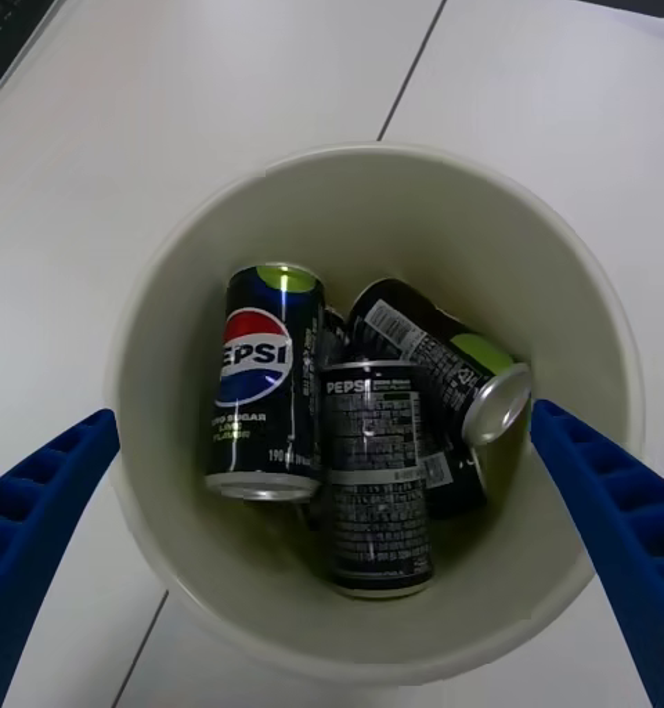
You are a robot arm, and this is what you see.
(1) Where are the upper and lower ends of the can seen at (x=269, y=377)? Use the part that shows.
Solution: (x=277, y=263) and (x=260, y=500)
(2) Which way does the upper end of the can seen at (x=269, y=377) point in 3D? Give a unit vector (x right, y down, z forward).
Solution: (0.02, -0.95, 0.32)
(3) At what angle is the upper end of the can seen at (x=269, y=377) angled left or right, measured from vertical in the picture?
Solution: right by 4 deg
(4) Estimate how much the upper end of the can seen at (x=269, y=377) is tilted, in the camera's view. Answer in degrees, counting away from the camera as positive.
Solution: 17
